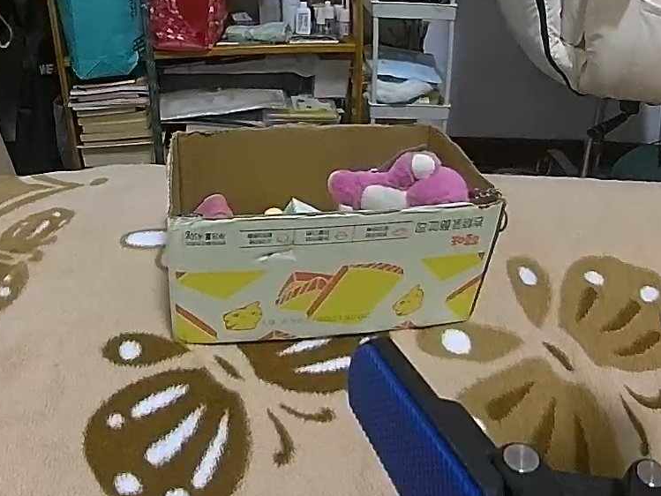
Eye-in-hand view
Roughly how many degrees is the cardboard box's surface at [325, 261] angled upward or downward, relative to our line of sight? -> 39° down
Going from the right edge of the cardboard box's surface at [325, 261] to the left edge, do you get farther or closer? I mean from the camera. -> closer
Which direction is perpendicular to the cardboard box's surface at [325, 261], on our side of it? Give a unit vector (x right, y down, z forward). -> [0.23, 0.59, -0.77]
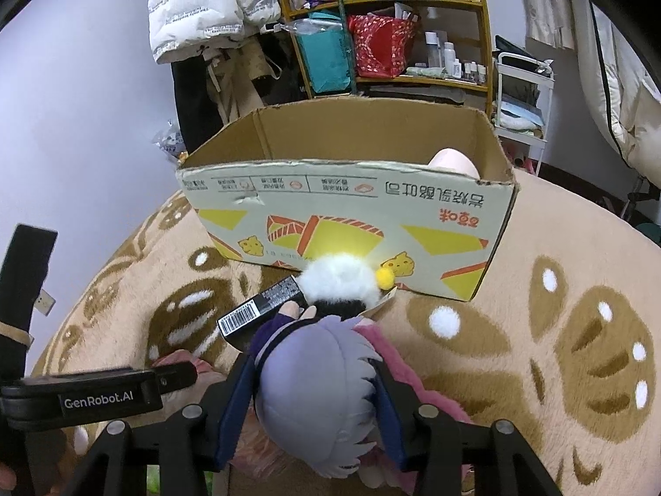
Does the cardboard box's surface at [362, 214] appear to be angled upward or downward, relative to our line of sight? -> down
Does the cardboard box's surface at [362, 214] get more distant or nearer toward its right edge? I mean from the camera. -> nearer
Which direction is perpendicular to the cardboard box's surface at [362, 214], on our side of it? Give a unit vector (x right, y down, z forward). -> [-0.30, 0.73, -0.61]
